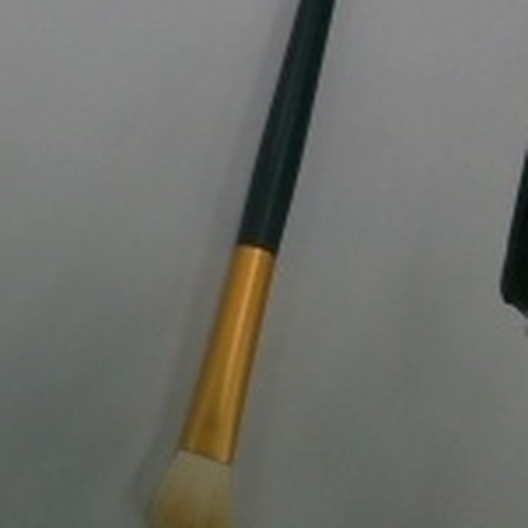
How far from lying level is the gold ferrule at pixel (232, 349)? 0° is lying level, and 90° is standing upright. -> 0 deg
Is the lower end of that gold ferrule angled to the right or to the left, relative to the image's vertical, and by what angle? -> 14 deg left
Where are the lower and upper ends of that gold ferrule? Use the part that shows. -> (204, 456) and (257, 247)
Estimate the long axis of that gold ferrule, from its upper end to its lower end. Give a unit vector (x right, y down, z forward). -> (-0.25, 0.94, -0.24)
